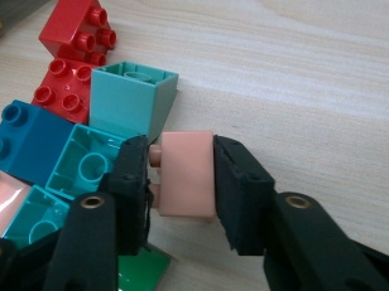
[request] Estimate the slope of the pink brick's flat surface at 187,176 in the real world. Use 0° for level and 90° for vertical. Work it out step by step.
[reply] Normal (right, down, forward): [0.04, -0.29, -0.96]
Up: [-0.03, -0.31, -0.95]
Result: 4°.
